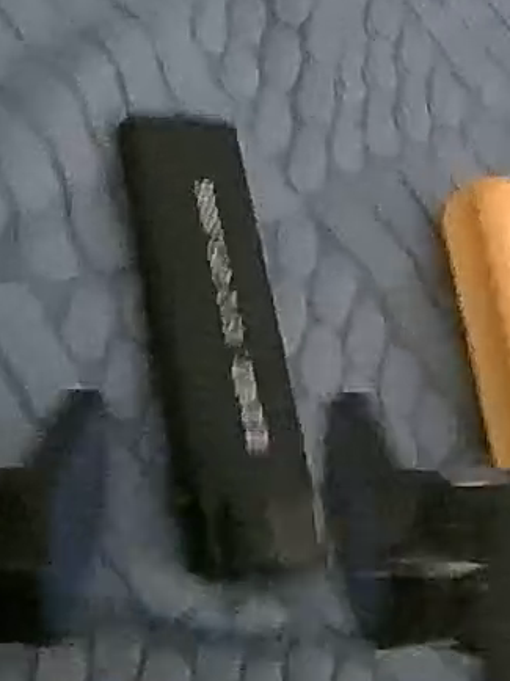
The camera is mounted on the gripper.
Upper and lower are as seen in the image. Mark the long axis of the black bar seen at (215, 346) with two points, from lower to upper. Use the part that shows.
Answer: (256, 584) and (175, 107)
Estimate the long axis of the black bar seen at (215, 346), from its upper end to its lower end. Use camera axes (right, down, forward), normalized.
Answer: x=0.17, y=0.94, z=-0.31
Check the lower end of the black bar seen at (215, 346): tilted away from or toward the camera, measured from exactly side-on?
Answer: Toward the camera.
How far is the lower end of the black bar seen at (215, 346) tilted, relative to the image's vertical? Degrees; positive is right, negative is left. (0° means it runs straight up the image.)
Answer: 10
